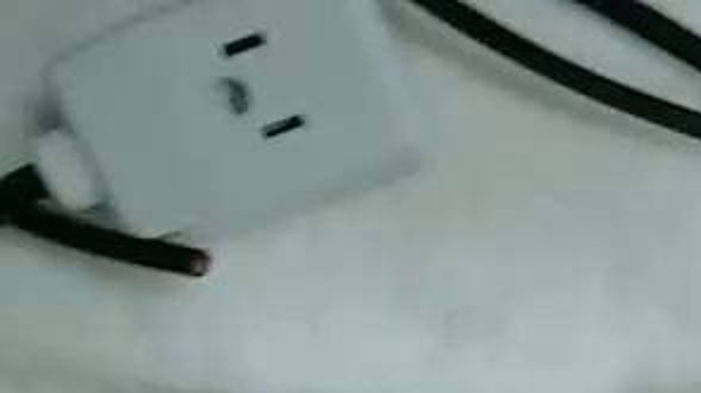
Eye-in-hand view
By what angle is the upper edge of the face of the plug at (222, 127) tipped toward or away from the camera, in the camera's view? 7 degrees toward.
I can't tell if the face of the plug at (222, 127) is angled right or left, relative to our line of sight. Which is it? Left.
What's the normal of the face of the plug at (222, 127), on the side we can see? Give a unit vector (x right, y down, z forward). x=-0.08, y=0.16, z=-0.98
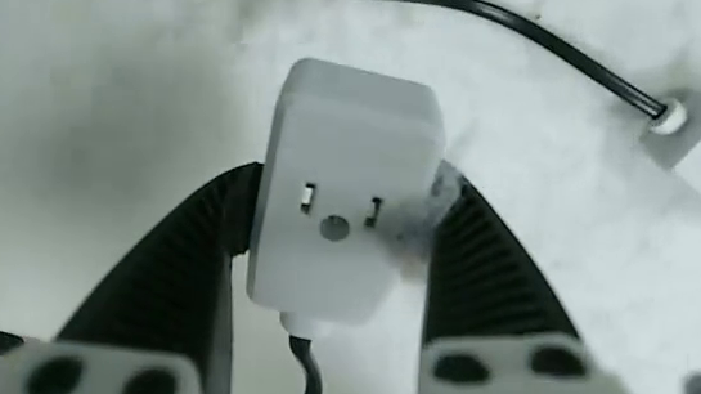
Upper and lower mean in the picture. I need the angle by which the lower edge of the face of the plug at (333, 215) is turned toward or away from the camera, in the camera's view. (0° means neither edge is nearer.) 34 degrees away.
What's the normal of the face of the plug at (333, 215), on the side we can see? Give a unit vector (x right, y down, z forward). x=-0.06, y=0.53, z=-0.85
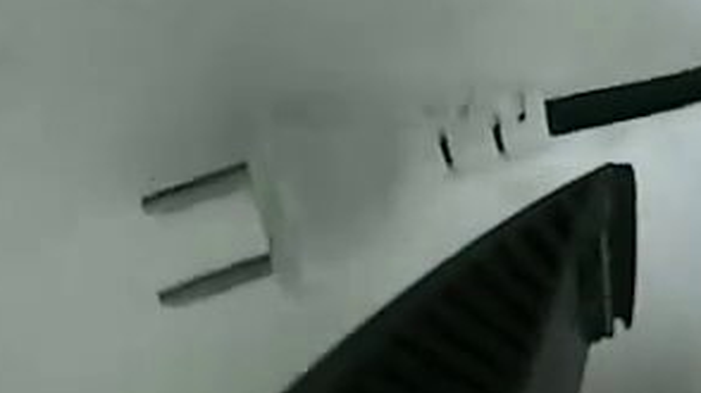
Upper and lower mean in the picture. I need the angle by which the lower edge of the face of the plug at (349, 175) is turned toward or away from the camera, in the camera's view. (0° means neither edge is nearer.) 35 degrees away.
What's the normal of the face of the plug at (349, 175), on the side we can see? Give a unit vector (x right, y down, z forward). x=-0.27, y=0.57, z=-0.78
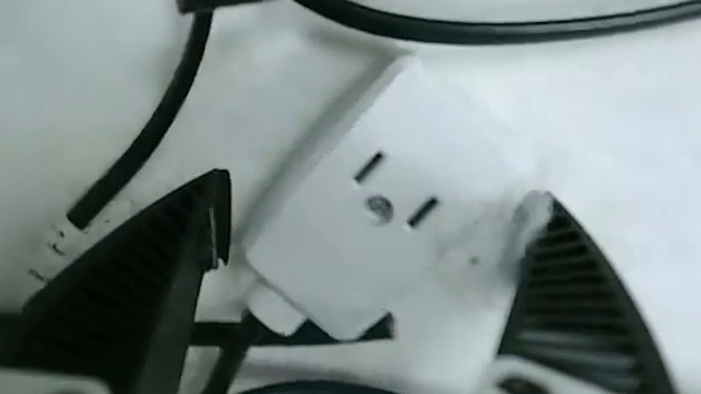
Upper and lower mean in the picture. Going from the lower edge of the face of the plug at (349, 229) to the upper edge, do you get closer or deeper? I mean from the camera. Closer.
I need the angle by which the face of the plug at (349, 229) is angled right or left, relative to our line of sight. 6 degrees right.
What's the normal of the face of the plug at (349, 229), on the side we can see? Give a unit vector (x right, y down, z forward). x=0.11, y=0.31, z=-0.95
